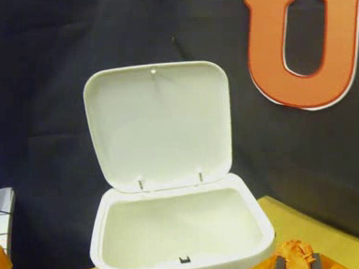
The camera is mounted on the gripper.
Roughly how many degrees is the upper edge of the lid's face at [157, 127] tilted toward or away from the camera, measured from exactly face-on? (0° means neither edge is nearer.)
20 deg toward
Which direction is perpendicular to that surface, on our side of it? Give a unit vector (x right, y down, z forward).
[0.12, 0.36, -0.92]
